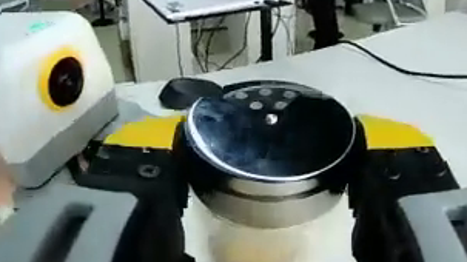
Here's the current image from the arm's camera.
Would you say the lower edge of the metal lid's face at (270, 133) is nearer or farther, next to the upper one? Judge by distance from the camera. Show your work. Normal (right, down, forward): x=-0.04, y=-0.68, z=-0.74
Result: nearer
